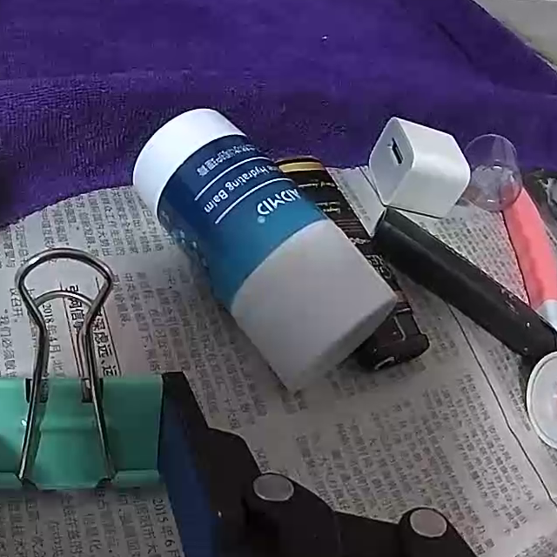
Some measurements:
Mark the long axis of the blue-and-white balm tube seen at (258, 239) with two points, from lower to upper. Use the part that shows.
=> (342, 360) and (166, 123)
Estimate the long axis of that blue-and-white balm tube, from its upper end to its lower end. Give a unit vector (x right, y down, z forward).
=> (0.56, 0.77, -0.29)
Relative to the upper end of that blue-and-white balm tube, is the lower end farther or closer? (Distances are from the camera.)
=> Closer.
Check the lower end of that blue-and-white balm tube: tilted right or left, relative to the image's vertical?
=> Right.
